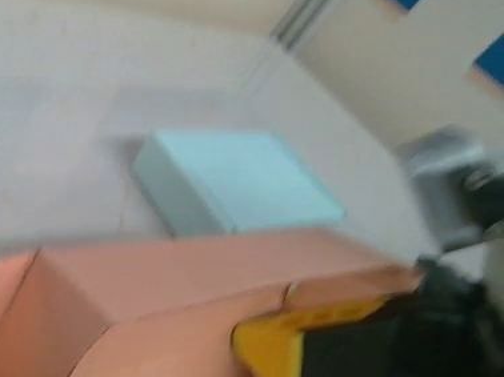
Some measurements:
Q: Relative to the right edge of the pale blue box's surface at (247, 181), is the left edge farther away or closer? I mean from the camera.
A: closer
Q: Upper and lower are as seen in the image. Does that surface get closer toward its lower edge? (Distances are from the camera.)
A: yes
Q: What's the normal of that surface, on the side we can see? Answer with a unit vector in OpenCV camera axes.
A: [0.56, -0.69, -0.46]
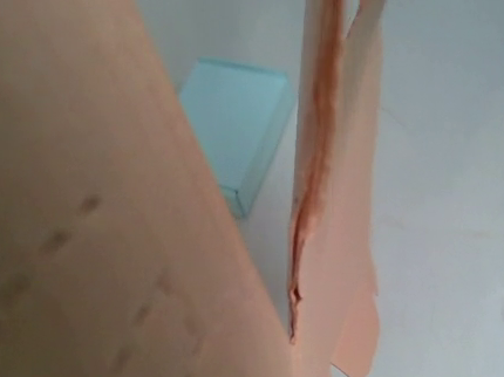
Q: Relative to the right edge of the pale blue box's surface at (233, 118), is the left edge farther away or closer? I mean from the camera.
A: farther away
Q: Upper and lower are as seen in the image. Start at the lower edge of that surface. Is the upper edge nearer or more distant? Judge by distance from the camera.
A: more distant
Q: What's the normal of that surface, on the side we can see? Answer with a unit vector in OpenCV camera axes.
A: [-0.15, -0.53, -0.83]
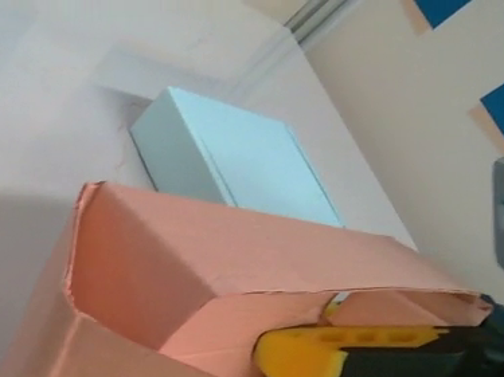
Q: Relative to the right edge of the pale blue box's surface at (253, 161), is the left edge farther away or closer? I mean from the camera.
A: closer
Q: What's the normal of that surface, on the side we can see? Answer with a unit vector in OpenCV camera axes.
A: [0.73, -0.56, -0.38]
